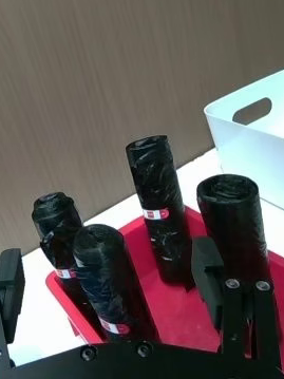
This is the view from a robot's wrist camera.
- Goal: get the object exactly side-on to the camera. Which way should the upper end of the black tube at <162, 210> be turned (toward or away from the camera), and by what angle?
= turn it 25° away from the camera
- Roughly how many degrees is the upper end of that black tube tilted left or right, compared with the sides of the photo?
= 12° left
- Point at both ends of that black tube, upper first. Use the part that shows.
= <147, 138> and <179, 288>
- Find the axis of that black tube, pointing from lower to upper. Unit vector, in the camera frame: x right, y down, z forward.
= x=-0.19, y=-0.92, z=-0.35
